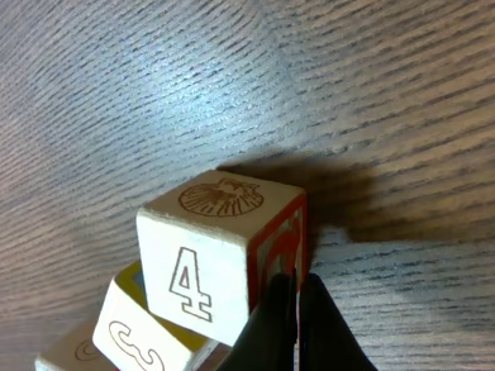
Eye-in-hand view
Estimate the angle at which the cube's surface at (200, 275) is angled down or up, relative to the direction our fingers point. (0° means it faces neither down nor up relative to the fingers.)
8° up.
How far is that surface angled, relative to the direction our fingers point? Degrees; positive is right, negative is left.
-25
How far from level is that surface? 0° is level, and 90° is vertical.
1°.
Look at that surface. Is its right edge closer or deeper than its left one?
Closer.
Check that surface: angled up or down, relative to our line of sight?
Down.
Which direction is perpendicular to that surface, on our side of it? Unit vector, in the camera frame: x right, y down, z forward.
x=-0.52, y=0.35, z=-0.78
